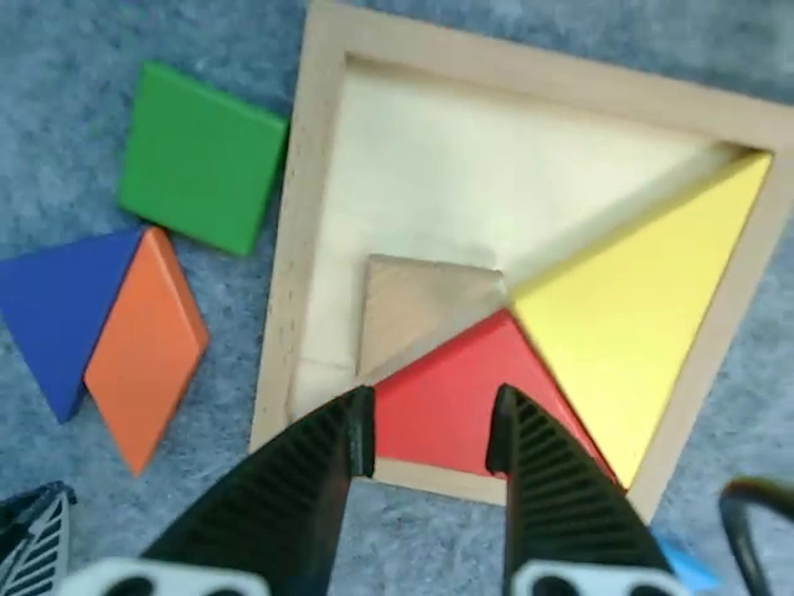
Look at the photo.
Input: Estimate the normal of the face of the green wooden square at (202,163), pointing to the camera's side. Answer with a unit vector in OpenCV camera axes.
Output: x=-0.05, y=0.34, z=-0.94
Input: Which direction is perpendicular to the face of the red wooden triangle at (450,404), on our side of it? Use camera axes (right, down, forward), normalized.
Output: x=-0.05, y=0.31, z=-0.95
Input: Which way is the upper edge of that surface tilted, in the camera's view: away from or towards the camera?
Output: Towards.
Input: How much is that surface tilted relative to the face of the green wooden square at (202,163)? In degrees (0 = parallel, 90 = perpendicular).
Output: 2 degrees.
